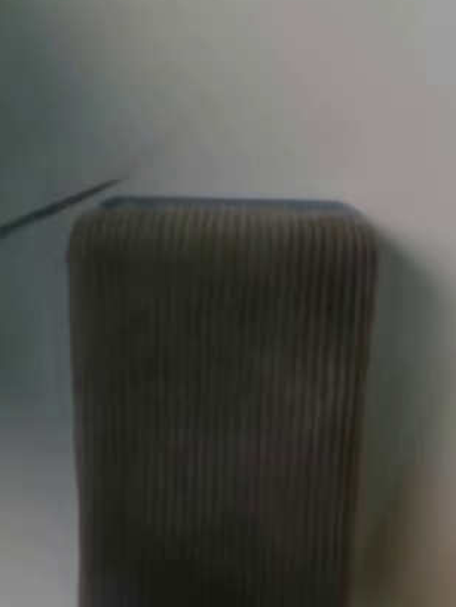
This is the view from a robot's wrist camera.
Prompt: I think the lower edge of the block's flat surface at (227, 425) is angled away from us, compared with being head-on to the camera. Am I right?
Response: yes

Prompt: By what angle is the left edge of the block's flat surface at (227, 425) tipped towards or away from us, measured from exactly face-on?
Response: 1 deg away from us

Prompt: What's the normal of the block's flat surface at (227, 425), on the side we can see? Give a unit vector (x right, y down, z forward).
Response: (-0.02, 0.34, -0.94)

